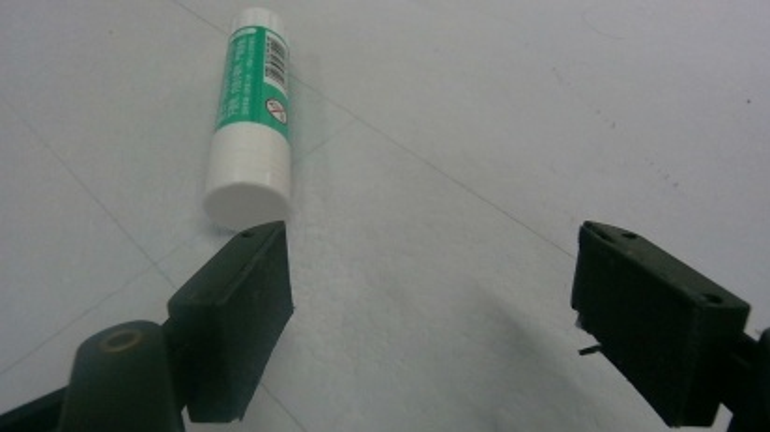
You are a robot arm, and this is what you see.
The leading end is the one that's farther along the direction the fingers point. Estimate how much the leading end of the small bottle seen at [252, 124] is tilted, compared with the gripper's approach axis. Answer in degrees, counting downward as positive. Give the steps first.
Ends: upper [261, 8]; lower [243, 230]
Axis, lower to upper (right, down, forward): x=-0.12, y=-0.83, z=0.55
Fingers: x=0.02, y=-0.29, z=0.96
Result: -40
